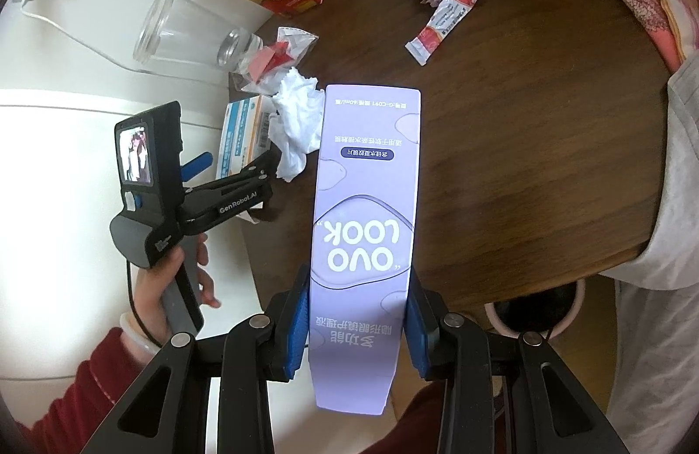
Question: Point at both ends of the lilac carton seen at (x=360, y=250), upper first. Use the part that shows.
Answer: (x=368, y=85) and (x=349, y=413)

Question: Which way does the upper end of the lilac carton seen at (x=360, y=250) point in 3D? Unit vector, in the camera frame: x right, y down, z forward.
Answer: [0.05, -0.99, -0.09]

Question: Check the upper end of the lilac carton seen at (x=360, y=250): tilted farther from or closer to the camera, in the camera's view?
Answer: Closer

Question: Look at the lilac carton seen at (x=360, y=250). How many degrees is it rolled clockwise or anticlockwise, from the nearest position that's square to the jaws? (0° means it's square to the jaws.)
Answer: 3 degrees clockwise

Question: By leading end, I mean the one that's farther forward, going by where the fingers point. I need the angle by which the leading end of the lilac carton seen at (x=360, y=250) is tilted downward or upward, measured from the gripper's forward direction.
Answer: 74 degrees up

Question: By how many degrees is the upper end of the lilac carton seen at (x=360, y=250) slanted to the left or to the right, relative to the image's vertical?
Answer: 3 degrees right

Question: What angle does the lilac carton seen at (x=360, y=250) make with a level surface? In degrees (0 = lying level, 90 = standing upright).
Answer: 0 degrees

